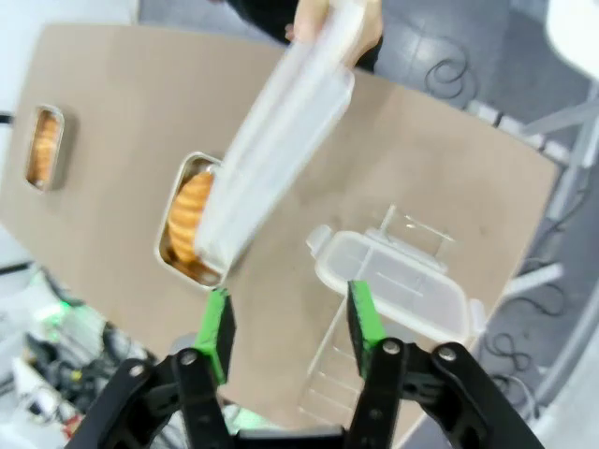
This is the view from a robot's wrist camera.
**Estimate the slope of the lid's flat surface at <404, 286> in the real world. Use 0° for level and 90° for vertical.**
78°

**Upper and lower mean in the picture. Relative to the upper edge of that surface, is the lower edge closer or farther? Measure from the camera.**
Closer

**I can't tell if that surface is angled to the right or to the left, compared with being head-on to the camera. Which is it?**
Right

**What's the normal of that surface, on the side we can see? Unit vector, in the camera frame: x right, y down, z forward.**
[0.33, -0.85, -0.40]

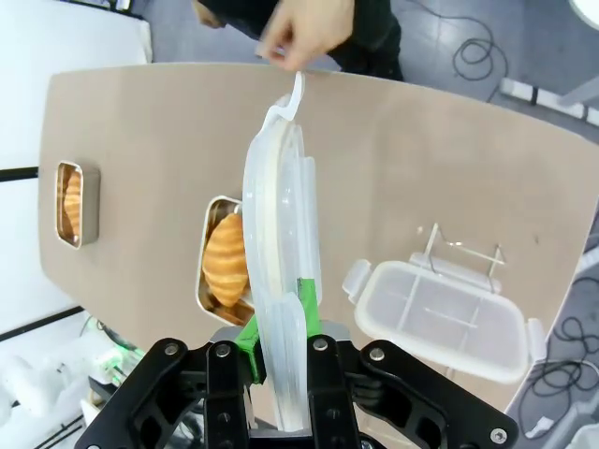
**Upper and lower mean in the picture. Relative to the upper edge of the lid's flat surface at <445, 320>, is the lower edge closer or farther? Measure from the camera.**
Closer

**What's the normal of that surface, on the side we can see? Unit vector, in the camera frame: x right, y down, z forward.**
[0.14, -0.89, -0.44]

